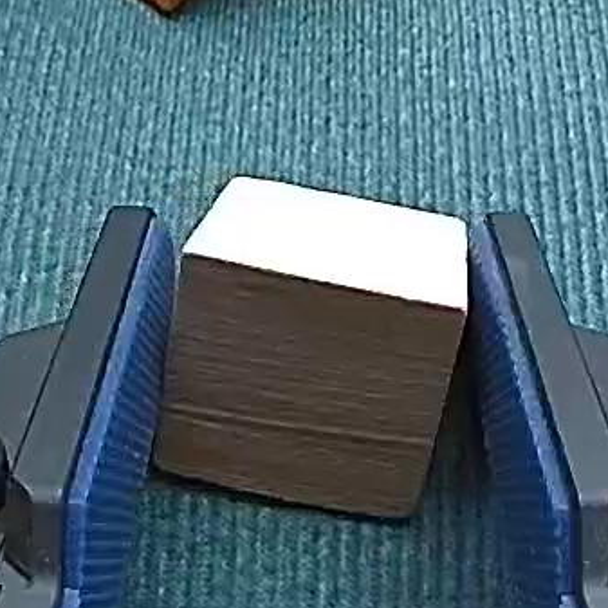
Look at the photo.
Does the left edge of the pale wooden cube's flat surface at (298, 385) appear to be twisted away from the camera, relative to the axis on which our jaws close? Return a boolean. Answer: true
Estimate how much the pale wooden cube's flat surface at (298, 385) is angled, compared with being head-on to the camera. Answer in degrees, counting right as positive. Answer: -11
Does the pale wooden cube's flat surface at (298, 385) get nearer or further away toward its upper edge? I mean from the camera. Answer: nearer
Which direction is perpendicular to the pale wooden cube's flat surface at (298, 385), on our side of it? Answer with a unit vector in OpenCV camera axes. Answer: x=-0.16, y=0.45, z=-0.88
